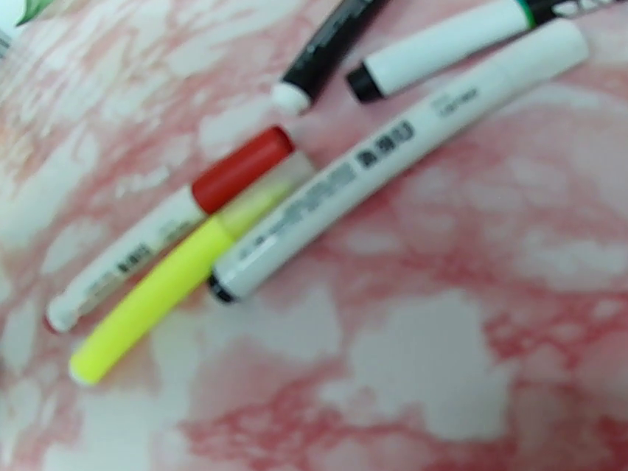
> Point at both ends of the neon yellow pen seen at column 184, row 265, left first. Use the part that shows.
column 76, row 382 and column 308, row 160
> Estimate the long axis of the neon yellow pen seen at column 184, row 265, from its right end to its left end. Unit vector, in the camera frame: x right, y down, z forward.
(-0.78, 0.59, 0.19)
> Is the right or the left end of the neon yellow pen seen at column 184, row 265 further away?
Left
